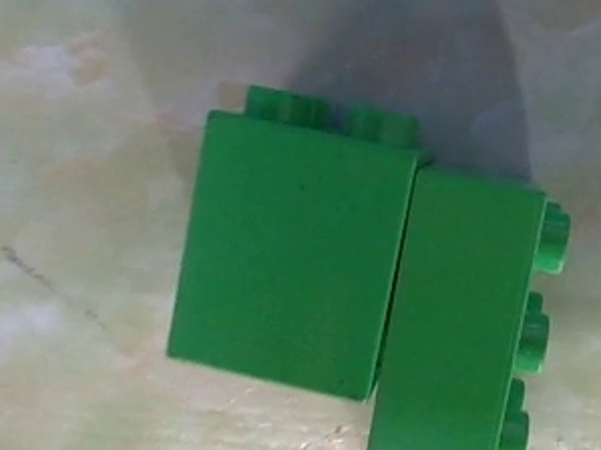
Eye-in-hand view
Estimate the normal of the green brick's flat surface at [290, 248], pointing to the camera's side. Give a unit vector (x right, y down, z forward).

[-0.24, 0.12, -0.96]

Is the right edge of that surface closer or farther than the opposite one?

closer

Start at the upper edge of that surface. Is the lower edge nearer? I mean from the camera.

no

